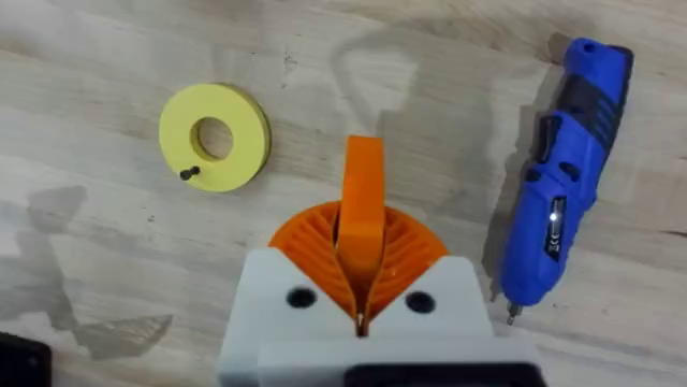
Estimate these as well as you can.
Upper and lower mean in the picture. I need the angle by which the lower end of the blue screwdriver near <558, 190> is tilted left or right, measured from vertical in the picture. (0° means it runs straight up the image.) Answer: 20 degrees left
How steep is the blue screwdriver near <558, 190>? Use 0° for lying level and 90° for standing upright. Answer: 3 degrees
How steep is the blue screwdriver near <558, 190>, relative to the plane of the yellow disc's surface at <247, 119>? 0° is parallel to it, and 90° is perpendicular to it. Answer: 4 degrees
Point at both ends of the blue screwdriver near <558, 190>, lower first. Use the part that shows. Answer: <509, 324> and <612, 41>
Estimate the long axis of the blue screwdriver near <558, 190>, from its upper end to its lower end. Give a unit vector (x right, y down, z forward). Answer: (-0.22, 0.94, 0.25)
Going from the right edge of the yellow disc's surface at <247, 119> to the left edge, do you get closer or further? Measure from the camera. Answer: further
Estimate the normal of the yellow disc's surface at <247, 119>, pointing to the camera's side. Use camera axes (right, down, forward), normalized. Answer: (-0.09, 0.30, -0.95)
